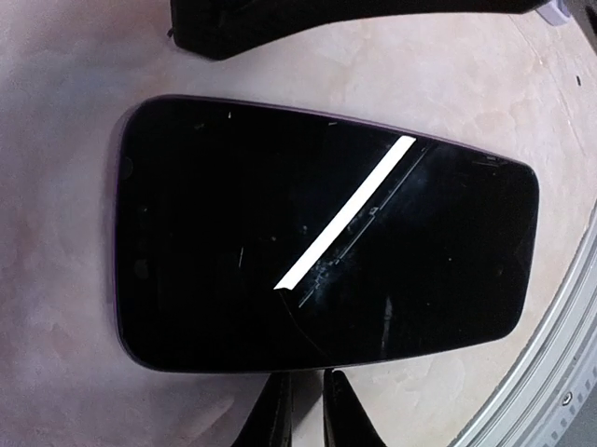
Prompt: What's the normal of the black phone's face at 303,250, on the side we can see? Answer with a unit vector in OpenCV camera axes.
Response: (0.25, 0.07, -0.97)

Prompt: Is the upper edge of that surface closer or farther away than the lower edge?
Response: Closer

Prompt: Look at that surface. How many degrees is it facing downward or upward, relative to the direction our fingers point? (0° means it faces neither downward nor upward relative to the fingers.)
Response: Up by 21°

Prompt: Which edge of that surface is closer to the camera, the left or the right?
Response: Left

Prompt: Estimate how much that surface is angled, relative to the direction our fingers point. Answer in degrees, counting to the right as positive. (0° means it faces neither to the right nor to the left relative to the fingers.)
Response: 16

